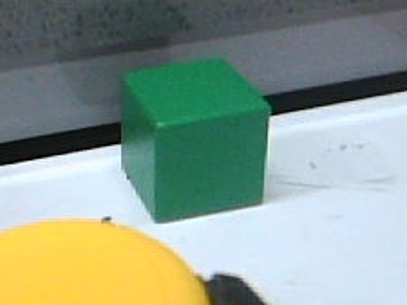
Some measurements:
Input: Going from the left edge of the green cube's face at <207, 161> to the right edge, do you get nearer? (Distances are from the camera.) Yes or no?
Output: No
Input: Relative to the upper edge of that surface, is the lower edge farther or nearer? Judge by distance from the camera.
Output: Farther
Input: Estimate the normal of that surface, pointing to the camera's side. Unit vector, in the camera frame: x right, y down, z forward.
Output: [0.35, 0.46, -0.81]
